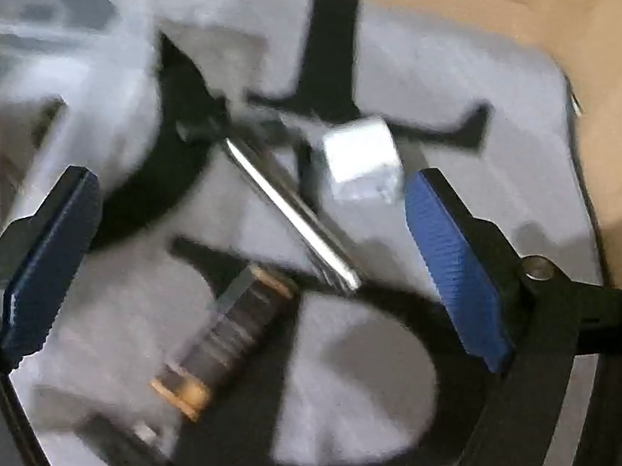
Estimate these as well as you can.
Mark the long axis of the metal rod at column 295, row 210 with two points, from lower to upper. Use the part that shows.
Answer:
column 358, row 288 and column 232, row 130
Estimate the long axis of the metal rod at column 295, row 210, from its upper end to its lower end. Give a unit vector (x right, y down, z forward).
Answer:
[0.59, 0.75, -0.30]
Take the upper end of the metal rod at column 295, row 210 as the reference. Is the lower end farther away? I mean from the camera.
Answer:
No
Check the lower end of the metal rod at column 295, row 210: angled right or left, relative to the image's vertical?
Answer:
Right
